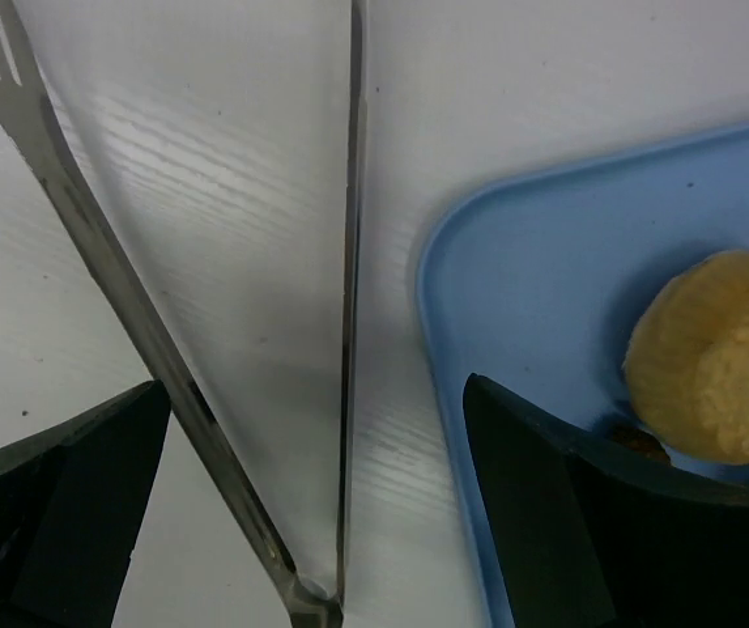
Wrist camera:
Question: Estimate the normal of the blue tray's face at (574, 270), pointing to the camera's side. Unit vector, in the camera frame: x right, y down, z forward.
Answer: [0.01, 0.20, -0.98]

